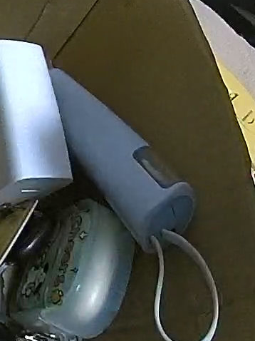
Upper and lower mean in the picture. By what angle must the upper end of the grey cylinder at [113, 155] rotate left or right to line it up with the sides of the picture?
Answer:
turn it 36° right
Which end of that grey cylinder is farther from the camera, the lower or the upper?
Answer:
the upper end
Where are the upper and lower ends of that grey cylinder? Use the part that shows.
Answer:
[47, 72] and [170, 243]
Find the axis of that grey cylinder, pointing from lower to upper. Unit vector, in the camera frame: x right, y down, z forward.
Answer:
x=-0.52, y=-0.67, z=0.53
